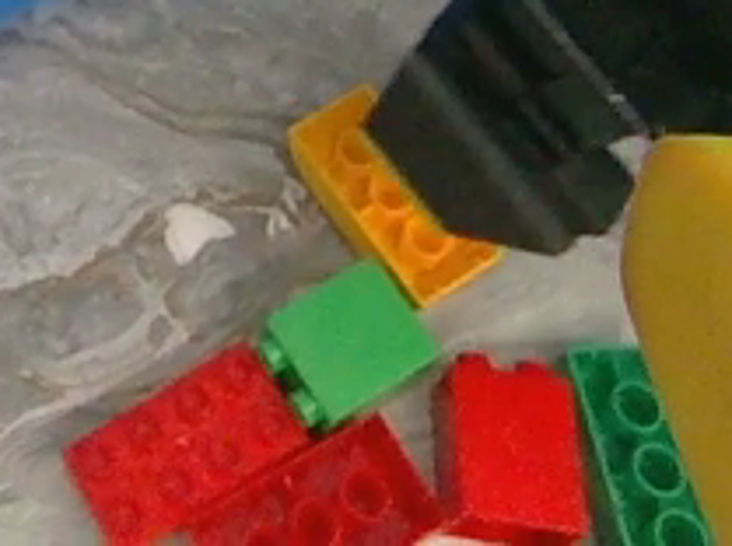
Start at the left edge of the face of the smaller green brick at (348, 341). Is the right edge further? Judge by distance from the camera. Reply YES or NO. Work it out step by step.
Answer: Normal (right, down, forward): (0.15, -0.29, -0.95)
Result: YES
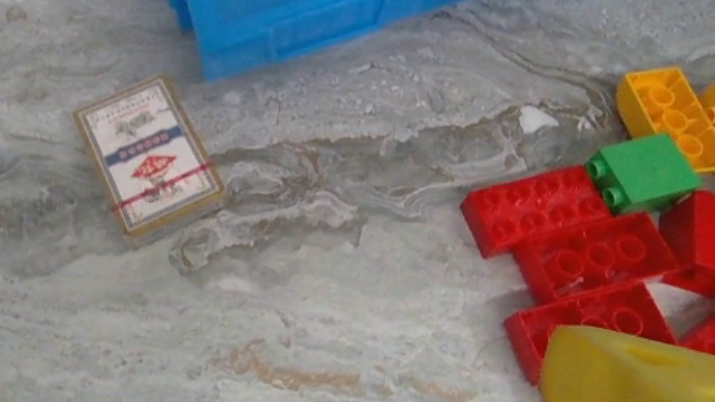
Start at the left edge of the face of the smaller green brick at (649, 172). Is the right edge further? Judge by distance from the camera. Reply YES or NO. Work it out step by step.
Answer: Normal (right, down, forward): (0.12, -0.37, -0.92)
Result: YES
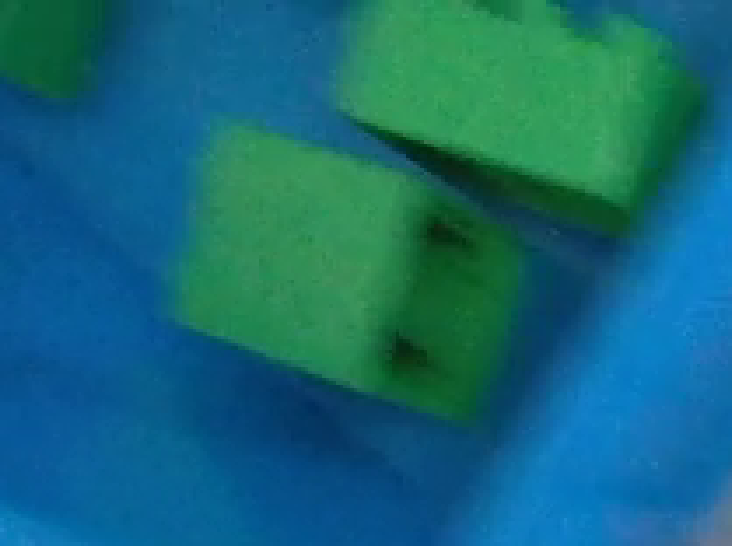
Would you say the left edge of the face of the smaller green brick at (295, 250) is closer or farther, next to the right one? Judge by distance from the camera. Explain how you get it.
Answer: Normal (right, down, forward): (-0.56, -0.23, -0.79)
Result: farther
